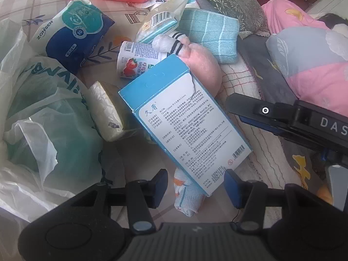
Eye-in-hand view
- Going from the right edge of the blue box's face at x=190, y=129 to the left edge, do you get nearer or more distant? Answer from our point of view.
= Nearer.
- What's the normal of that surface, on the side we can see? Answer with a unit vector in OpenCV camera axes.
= (0.23, -0.06, -0.97)
